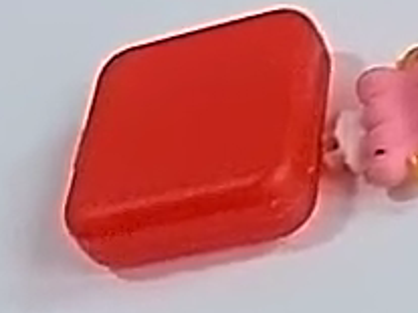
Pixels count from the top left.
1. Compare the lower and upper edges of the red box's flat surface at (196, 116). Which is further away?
Upper
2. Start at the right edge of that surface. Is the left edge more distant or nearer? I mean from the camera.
More distant
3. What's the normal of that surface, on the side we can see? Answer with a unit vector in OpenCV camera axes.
[-0.43, -0.61, -0.66]
